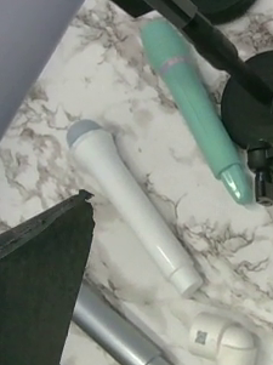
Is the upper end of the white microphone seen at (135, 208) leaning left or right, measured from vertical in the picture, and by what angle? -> Left by 36°
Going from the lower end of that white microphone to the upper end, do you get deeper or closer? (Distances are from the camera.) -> Deeper
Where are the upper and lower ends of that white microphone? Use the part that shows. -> (74, 123) and (195, 291)
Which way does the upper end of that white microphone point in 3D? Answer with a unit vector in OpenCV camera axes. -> (-0.52, -0.70, 0.49)
